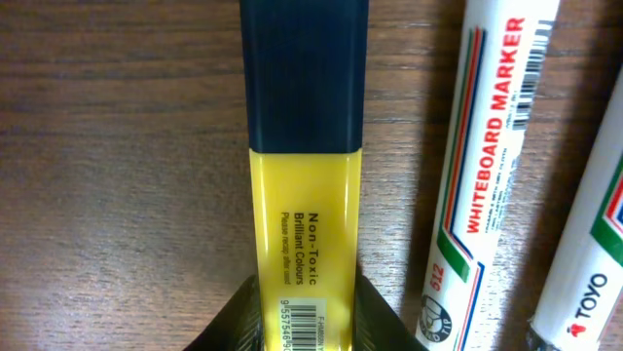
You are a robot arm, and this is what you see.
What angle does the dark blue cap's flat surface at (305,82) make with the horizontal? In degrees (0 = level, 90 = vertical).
2°

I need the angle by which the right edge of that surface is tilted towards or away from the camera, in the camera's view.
towards by 2°

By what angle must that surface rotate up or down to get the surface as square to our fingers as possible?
turn it down by 7°

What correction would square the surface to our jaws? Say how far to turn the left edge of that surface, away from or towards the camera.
turn it towards the camera by 1°

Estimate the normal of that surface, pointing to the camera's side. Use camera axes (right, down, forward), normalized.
[-0.01, 0.30, -0.95]

